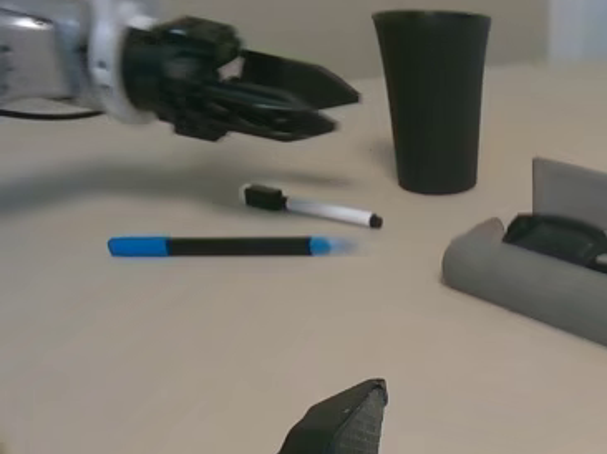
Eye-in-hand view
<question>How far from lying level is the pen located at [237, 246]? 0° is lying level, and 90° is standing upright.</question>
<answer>0 degrees</answer>
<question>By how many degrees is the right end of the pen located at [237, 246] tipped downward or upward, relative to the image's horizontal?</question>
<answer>0 degrees</answer>
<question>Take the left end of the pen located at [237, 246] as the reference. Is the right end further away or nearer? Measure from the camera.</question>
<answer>nearer</answer>
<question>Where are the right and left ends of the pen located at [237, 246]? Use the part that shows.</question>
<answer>[352, 245] and [108, 247]</answer>
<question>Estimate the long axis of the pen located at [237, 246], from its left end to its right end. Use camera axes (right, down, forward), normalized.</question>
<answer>[0.98, -0.03, -0.21]</answer>
